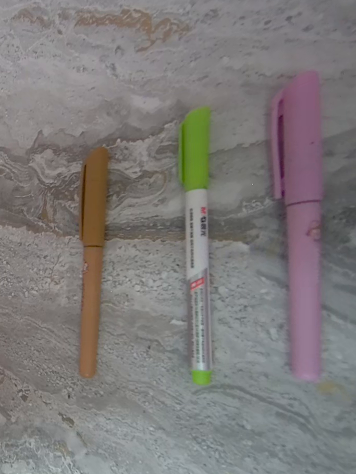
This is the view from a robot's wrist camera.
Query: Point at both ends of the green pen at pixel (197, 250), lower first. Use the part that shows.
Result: (201, 384) and (192, 109)
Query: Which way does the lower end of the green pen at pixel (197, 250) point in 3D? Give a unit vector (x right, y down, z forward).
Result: x=0.07, y=0.99, z=-0.14
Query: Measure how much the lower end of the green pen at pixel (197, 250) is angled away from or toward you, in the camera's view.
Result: 7° toward
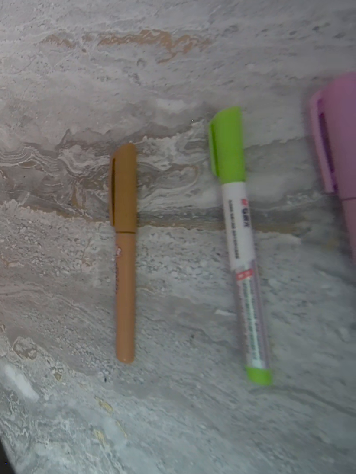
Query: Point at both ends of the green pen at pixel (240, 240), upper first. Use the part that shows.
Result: (222, 109) and (260, 384)
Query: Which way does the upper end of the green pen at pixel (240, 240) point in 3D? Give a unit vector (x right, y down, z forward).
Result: x=-0.07, y=-0.99, z=0.09
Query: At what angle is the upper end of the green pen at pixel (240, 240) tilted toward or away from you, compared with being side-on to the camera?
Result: 5° away
